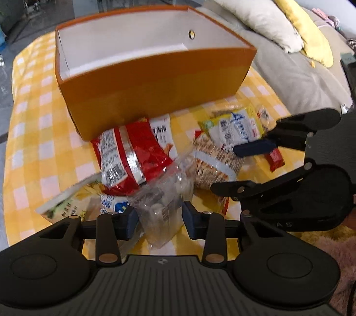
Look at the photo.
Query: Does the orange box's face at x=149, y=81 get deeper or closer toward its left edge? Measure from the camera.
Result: Closer
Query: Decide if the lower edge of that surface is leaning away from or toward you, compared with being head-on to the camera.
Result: Away from me
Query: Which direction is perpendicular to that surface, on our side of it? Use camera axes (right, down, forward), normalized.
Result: x=0.47, y=0.81, z=-0.34
